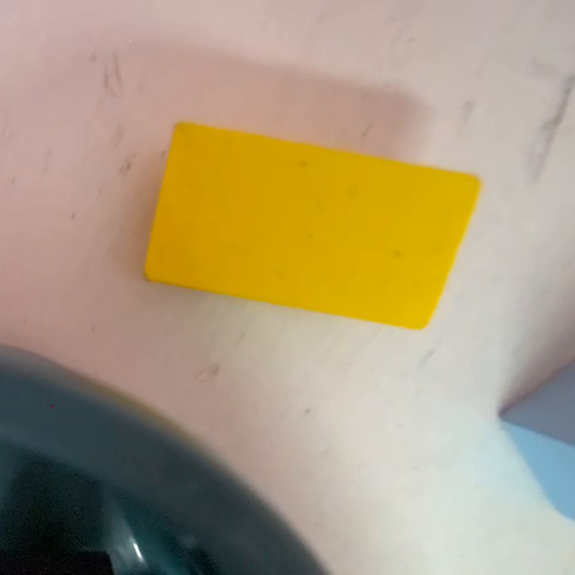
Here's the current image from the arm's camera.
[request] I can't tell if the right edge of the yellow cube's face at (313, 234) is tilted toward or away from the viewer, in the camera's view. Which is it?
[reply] Away
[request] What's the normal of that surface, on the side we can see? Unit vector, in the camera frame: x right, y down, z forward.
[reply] (0.47, 0.11, -0.88)
